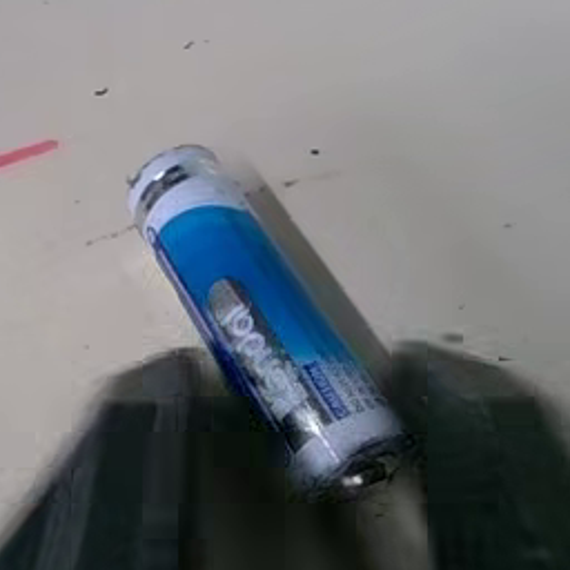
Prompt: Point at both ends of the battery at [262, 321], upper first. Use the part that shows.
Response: [154, 157] and [372, 486]

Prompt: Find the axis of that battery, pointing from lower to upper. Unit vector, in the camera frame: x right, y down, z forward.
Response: x=-0.49, y=-0.70, z=0.52

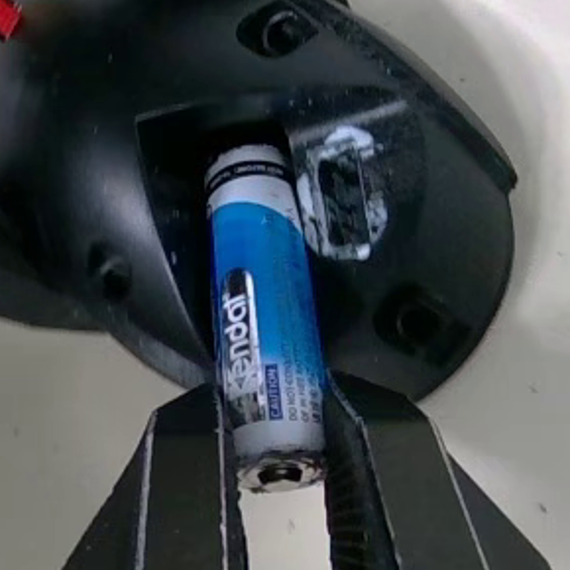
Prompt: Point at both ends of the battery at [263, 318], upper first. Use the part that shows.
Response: [244, 144] and [281, 489]

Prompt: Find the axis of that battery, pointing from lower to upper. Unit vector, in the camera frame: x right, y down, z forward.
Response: x=-0.11, y=-0.88, z=0.47

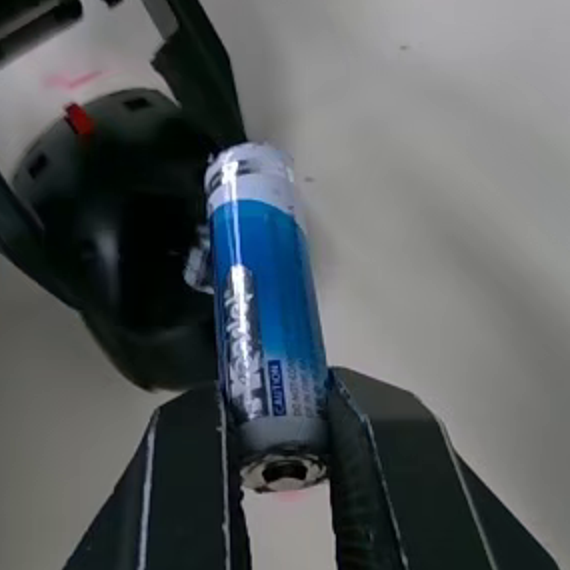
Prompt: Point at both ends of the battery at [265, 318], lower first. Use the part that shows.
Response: [284, 490] and [246, 144]

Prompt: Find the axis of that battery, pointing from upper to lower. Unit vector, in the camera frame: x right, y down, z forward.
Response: x=0.10, y=0.76, z=-0.64

